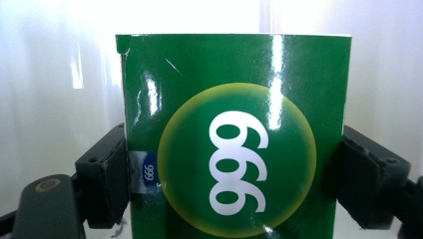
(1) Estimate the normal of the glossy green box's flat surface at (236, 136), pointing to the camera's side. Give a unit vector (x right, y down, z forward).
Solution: x=0.01, y=0.15, z=-0.99
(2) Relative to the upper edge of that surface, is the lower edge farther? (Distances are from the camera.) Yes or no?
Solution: Yes.
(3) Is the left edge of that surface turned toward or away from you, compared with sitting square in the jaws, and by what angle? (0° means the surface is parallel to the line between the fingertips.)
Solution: 0°.
